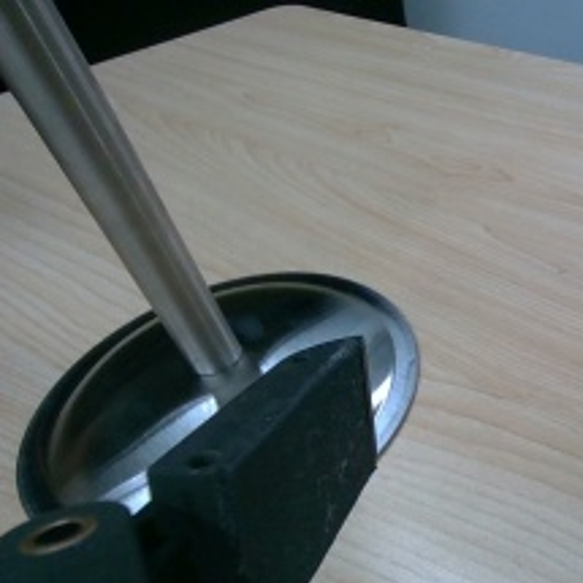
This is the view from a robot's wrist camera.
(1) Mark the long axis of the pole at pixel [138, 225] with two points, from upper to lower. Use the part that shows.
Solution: [5, 1] and [236, 397]
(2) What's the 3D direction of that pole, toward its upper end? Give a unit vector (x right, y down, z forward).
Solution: [-0.27, -0.76, -0.59]
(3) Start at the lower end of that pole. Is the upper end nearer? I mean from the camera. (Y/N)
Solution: Y
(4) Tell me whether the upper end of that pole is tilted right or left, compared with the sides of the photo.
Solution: Left
